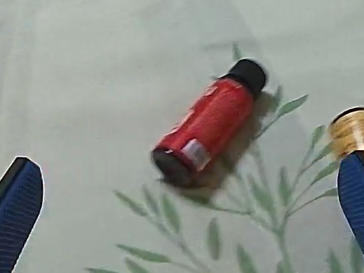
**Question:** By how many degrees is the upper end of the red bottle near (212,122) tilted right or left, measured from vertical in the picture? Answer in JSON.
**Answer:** {"direction": "right", "degrees": 38}

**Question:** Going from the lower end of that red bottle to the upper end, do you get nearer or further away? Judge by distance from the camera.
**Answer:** further away

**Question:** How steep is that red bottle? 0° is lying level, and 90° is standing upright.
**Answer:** 1 degree

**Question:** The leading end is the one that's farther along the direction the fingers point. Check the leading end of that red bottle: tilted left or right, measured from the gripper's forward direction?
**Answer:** right

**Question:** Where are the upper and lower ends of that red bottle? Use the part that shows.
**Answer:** (257,63) and (165,180)

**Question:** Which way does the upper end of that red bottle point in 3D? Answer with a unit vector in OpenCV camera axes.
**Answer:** x=0.56, y=-0.67, z=0.48

